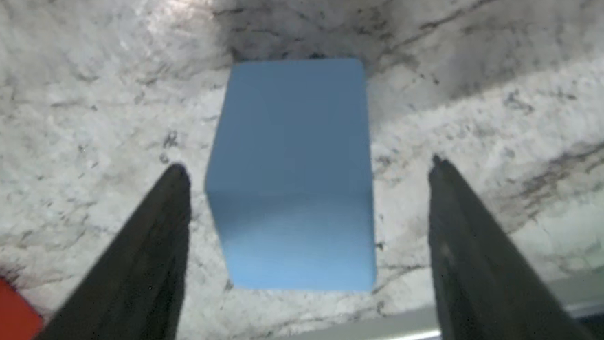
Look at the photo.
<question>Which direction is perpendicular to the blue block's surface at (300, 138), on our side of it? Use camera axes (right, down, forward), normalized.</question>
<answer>x=-0.08, y=-0.53, z=-0.85</answer>
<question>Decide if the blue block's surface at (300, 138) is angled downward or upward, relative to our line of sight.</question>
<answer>upward</answer>
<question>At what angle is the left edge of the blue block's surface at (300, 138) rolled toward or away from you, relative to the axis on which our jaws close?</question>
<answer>away from me by 4 degrees</answer>
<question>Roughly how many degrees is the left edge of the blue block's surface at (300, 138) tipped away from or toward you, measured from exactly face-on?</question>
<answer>away from me by 5 degrees</answer>
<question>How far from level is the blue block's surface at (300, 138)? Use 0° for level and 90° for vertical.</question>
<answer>86 degrees</answer>
